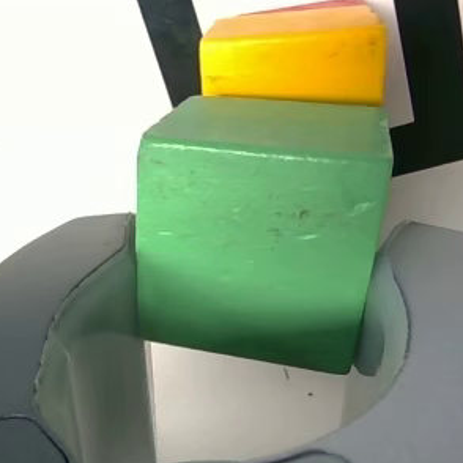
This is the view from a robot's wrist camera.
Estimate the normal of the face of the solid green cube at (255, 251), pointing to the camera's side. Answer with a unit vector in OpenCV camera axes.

x=-0.16, y=0.32, z=-0.93

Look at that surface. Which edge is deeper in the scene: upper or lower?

Lower

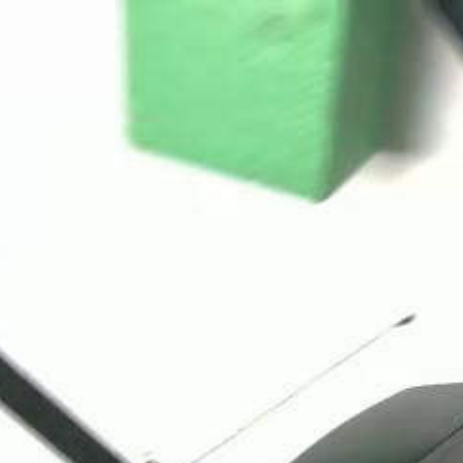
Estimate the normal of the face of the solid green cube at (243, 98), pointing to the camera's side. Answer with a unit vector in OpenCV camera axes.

x=-0.44, y=0.35, z=-0.83

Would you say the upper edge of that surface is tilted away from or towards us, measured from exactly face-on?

Towards

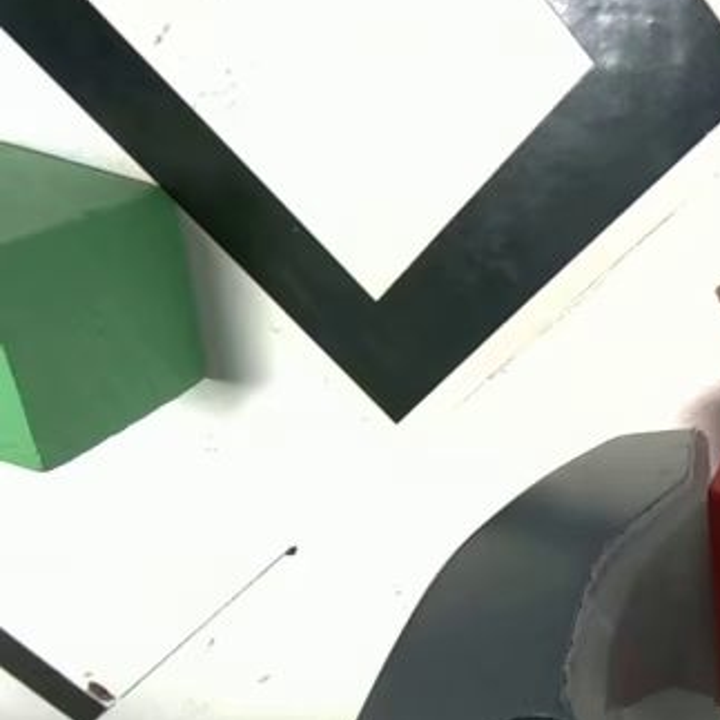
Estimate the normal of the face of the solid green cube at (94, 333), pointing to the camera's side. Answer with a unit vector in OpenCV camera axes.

x=0.84, y=0.22, z=-0.49

